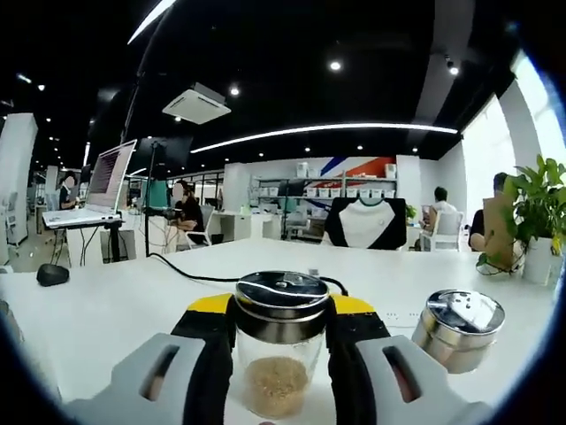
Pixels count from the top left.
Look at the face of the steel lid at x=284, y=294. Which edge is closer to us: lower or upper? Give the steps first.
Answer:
Normal (right, down, forward): (0.07, -0.98, -0.18)
Result: the lower edge
